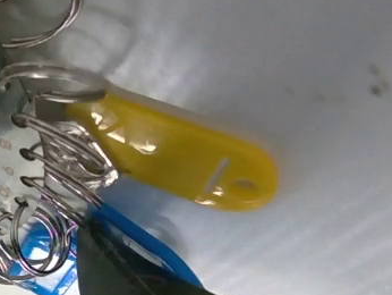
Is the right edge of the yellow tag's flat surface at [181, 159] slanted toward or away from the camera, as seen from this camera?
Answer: toward
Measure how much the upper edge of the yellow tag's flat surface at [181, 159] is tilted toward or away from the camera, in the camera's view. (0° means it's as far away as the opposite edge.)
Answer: 44 degrees toward
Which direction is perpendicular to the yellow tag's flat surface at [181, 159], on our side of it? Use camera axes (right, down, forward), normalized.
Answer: (-0.18, 0.66, -0.73)
